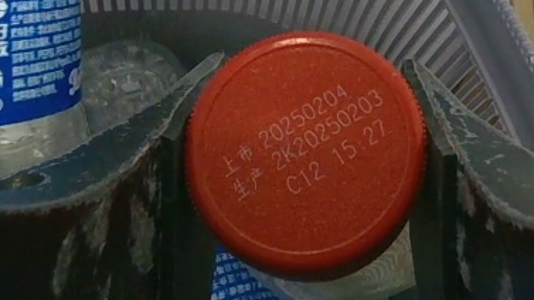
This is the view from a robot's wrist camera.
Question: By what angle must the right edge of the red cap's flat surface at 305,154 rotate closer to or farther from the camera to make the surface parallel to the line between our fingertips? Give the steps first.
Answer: Normal (right, down, forward): (-0.16, -0.20, -0.97)
Line between the fingertips: (0.99, 0.03, -0.12)
Result: turn it 3 degrees farther from the camera

